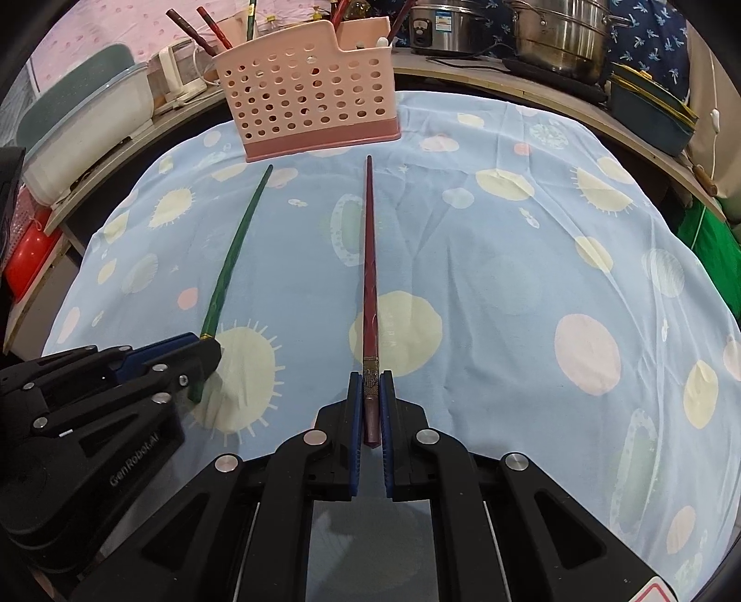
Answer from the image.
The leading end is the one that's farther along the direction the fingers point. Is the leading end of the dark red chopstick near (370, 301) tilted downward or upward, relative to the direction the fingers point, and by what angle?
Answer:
Upward by 40°.
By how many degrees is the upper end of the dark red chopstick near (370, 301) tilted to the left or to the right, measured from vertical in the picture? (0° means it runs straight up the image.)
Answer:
0°.
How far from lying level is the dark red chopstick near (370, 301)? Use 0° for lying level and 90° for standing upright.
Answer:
3°.
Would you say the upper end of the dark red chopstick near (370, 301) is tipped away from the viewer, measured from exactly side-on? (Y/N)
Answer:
Y
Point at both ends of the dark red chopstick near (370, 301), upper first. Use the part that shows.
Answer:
(369, 155) and (371, 447)
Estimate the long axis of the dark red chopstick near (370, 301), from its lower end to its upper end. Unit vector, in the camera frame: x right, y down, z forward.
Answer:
[-0.01, -0.79, 0.61]
